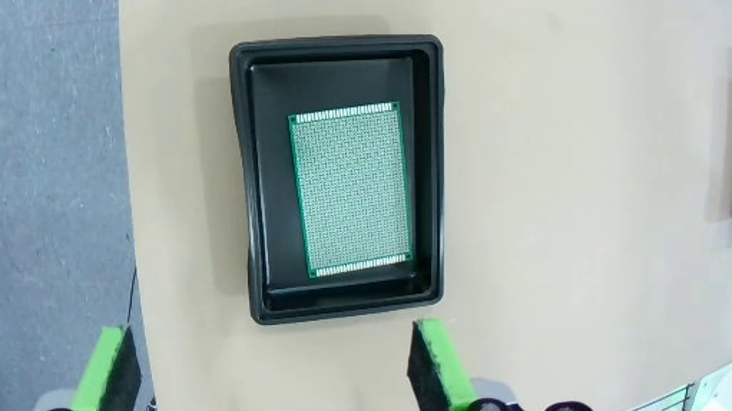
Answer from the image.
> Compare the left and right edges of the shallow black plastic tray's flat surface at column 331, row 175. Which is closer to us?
left
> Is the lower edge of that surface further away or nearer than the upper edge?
further away
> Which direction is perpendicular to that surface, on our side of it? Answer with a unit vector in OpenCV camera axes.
(0.26, 0.24, -0.94)
